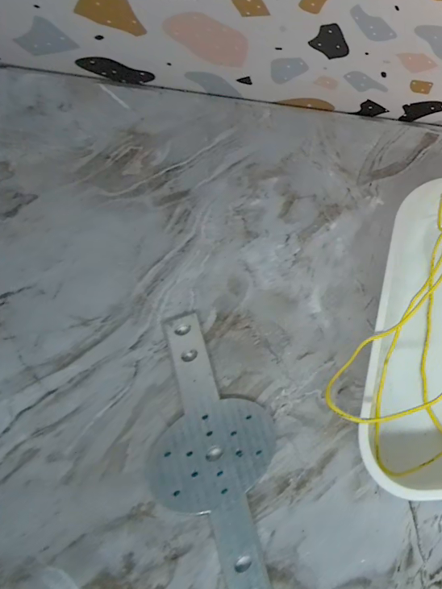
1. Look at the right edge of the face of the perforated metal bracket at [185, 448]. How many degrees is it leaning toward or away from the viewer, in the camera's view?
9 degrees toward the viewer
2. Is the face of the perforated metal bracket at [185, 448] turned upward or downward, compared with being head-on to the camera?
upward
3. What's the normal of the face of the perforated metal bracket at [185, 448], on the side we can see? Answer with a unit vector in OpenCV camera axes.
[-0.11, -0.39, -0.91]
